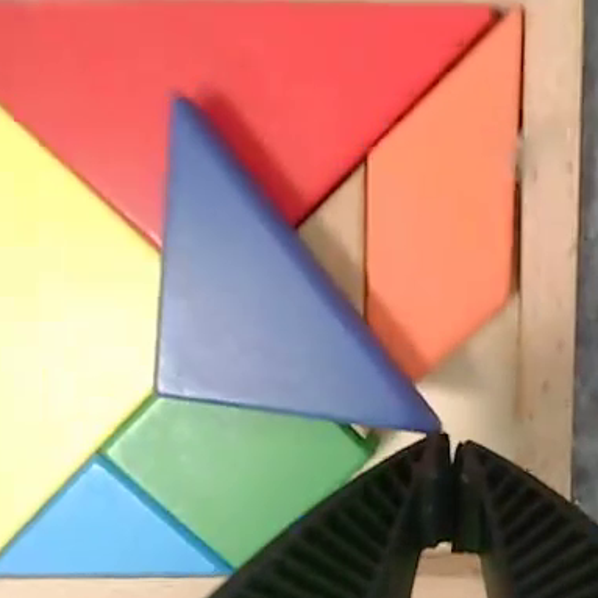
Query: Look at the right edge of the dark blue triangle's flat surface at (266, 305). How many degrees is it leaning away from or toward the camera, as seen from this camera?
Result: toward the camera by 17°
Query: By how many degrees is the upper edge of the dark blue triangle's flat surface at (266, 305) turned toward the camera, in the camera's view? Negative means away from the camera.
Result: 8
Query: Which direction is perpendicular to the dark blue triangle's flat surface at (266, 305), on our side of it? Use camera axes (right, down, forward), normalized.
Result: [-0.24, 0.12, -0.96]
